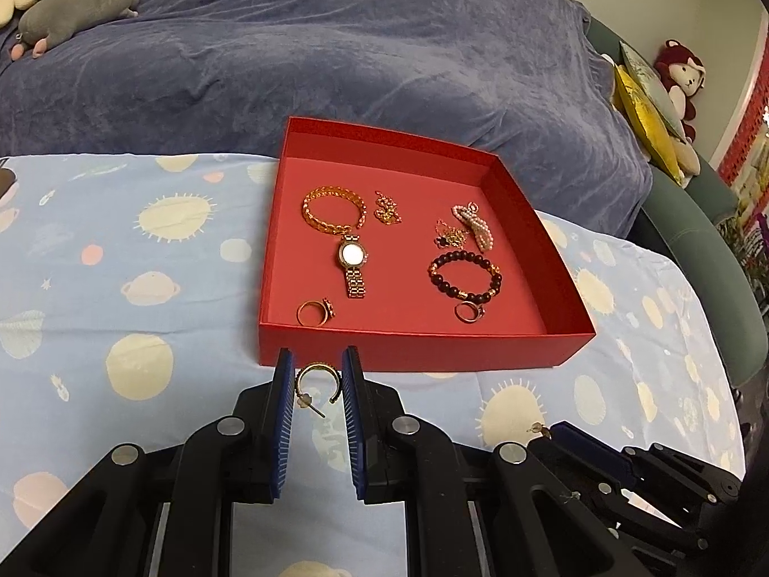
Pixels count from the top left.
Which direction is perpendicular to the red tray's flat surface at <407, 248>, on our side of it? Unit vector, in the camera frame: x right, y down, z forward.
[0.28, -0.60, -0.75]
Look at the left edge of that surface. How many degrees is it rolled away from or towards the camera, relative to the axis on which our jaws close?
7° towards the camera.
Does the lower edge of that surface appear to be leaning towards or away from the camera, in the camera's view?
Towards the camera.
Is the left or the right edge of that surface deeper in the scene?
The right edge.
